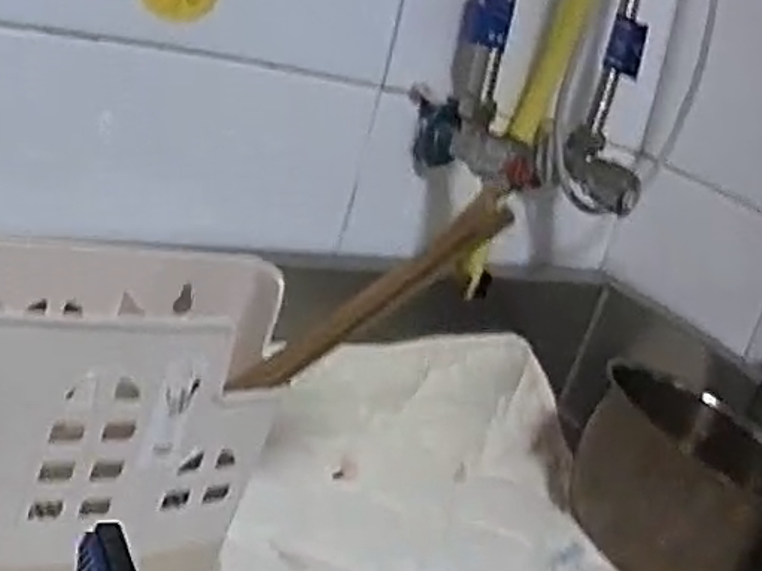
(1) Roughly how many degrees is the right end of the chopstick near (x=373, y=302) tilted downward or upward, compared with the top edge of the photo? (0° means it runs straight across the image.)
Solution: 36 degrees upward.
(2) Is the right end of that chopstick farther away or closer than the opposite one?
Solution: Closer.
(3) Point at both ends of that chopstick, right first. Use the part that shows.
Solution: (x=508, y=203) and (x=234, y=398)
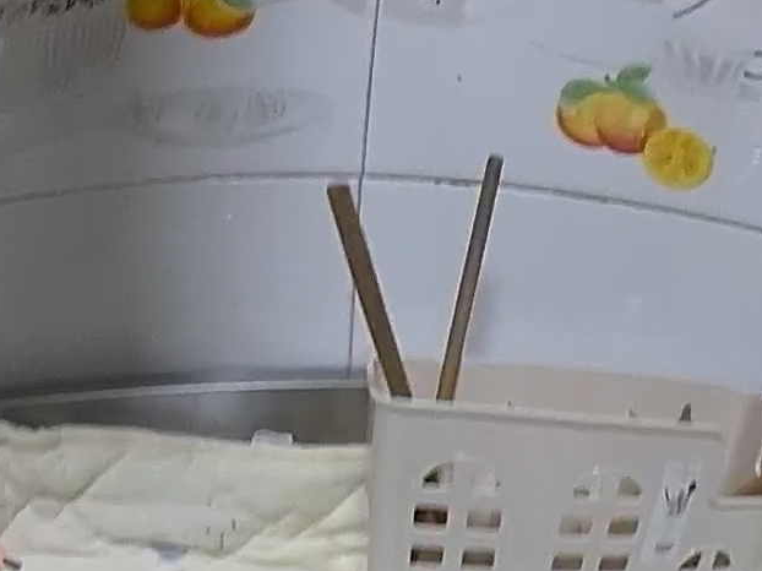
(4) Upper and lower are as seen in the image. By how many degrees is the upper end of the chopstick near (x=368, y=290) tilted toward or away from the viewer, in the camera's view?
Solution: 28 degrees toward the viewer.
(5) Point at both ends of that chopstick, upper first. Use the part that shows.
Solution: (x=335, y=182) and (x=401, y=399)
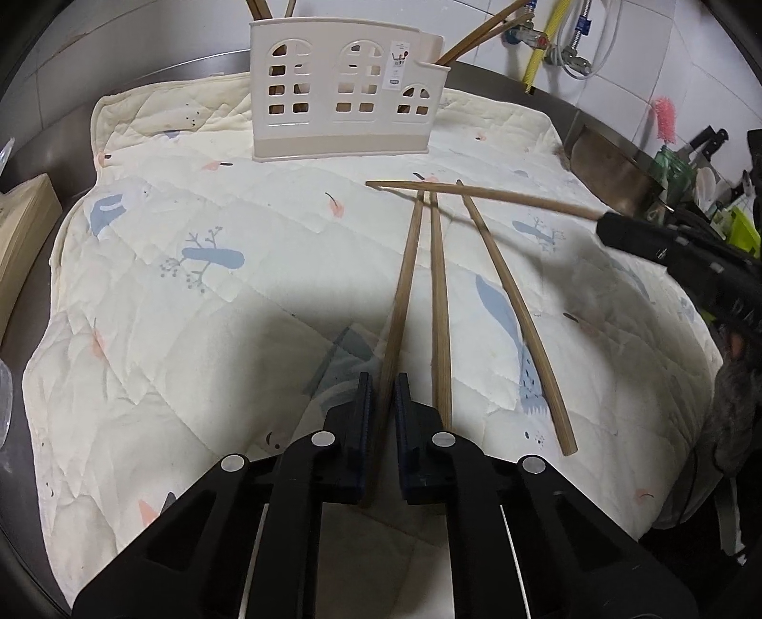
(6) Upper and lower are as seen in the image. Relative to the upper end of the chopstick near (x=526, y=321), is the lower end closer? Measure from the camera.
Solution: Yes.
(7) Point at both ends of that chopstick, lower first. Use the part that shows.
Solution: (x=569, y=455) and (x=463, y=195)
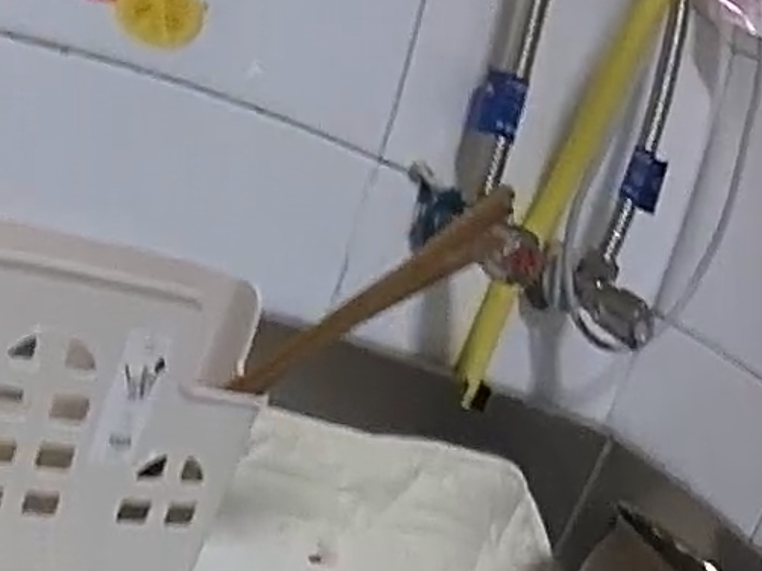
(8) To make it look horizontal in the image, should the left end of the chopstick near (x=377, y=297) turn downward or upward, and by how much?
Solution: Turn it 34 degrees upward.
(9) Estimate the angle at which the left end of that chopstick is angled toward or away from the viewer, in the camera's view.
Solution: 14 degrees away from the viewer.
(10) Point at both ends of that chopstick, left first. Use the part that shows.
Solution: (x=232, y=395) and (x=521, y=203)
